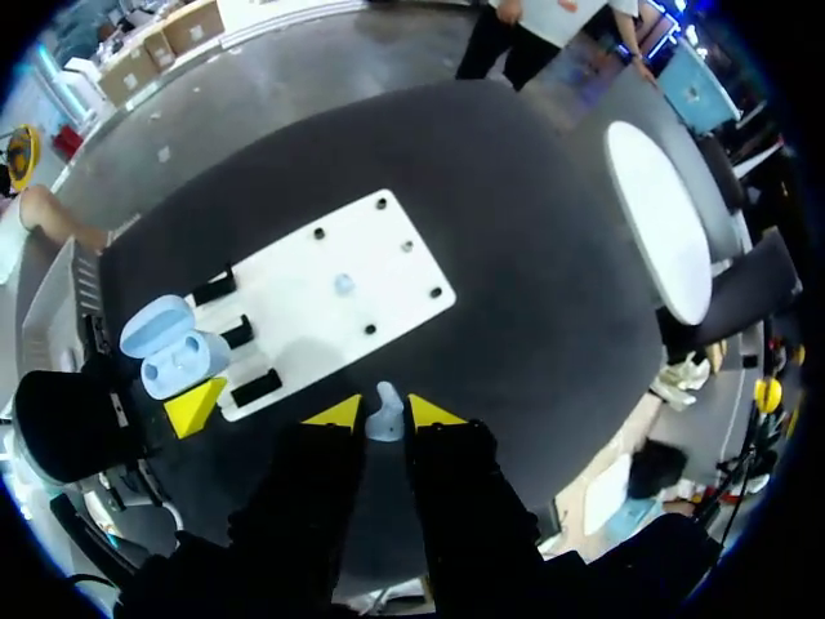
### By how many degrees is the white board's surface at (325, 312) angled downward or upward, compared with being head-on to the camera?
8 degrees upward

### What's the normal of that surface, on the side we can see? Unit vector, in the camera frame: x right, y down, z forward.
(0.16, -0.15, -0.98)

